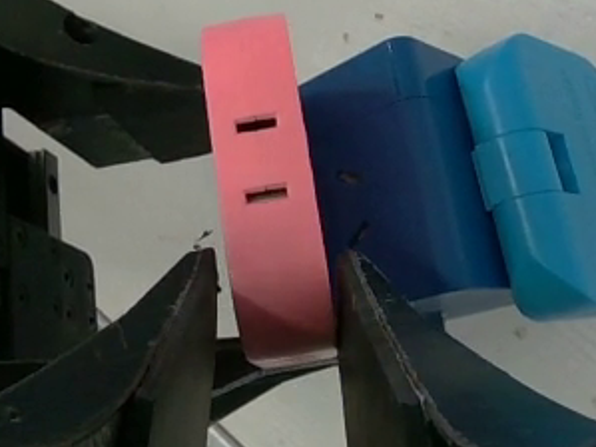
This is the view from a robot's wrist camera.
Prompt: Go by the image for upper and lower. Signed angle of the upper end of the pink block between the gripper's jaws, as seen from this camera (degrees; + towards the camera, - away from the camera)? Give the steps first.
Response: Ends: upper (237, 21); lower (293, 365)
Axis, lower to upper (right, down, forward): (-0.17, -0.97, 0.17)
Result: -13

